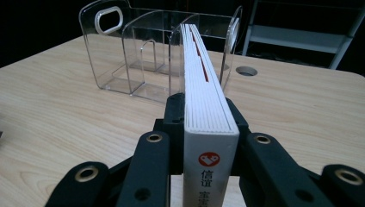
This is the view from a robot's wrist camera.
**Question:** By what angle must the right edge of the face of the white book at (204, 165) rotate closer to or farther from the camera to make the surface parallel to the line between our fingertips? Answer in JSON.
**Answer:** {"turn": "farther", "degrees": 2}

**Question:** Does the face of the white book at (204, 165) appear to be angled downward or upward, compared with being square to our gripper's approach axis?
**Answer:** down

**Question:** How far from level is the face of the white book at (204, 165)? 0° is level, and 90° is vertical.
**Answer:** 80°

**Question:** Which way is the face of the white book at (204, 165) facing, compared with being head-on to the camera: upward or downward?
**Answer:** down

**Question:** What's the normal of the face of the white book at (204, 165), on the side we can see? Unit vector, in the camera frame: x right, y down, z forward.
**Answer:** [-0.02, 0.47, -0.88]

